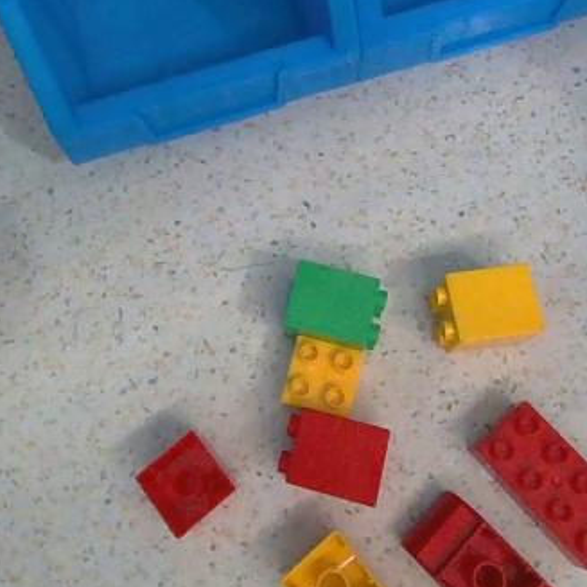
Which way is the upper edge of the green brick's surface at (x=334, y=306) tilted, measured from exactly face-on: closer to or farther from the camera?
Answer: Farther from the camera
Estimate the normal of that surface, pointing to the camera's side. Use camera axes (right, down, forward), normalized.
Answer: (-0.02, -0.22, -0.98)
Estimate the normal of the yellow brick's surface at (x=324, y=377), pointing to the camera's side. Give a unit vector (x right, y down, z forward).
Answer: (-0.01, -0.18, -0.98)
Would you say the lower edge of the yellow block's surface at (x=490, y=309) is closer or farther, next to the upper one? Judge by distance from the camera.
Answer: Closer
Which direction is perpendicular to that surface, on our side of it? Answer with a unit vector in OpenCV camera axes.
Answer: (-0.03, -0.21, -0.98)
